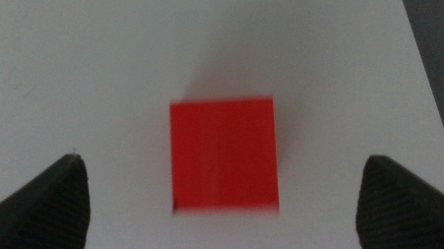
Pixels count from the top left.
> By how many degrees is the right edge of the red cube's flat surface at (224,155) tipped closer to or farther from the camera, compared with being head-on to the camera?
0 degrees
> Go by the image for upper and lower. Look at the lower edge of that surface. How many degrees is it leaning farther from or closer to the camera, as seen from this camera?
farther by 5 degrees
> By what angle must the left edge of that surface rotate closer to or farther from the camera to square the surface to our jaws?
turn it closer to the camera by 4 degrees
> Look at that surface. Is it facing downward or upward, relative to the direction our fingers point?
up
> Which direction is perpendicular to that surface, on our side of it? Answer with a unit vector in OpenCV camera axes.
(-0.01, 0.02, -1.00)
